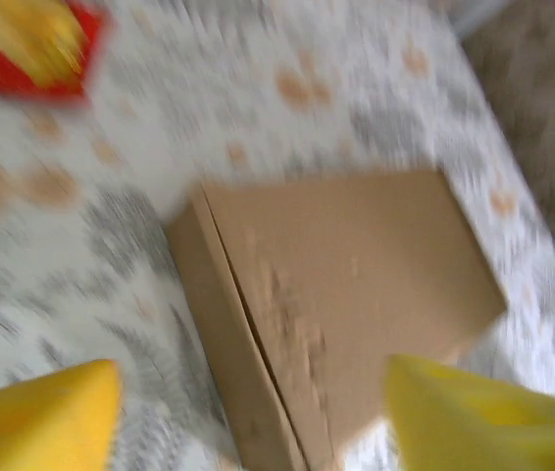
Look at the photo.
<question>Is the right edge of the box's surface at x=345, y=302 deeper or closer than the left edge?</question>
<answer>Deeper.</answer>
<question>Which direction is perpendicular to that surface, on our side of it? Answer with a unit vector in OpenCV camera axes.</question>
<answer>(0.58, -0.35, -0.73)</answer>
